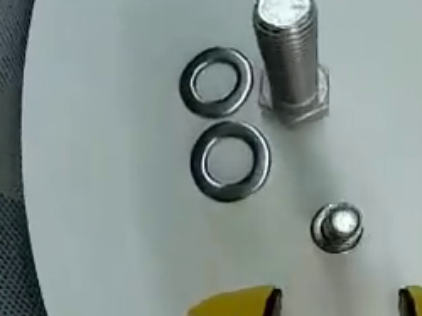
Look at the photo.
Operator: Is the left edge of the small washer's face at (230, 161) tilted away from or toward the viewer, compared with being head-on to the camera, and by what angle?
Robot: Away from the viewer by 14°.
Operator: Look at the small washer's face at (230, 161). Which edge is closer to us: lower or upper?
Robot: The lower edge.
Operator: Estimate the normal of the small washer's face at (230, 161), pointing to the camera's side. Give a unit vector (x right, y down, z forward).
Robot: (-0.29, -0.24, -0.93)
